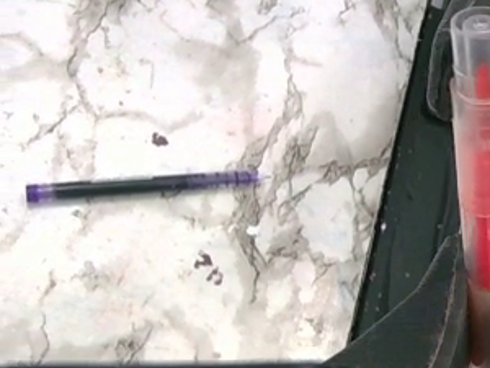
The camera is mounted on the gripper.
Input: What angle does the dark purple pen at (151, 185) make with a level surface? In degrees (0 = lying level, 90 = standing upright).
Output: 1 degree
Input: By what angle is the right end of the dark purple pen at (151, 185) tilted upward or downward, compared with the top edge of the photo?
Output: 4 degrees up
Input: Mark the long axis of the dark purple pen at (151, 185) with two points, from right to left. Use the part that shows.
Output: (258, 177) and (26, 194)
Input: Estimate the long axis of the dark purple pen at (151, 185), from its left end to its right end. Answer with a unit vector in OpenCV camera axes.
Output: [0.98, -0.08, 0.20]
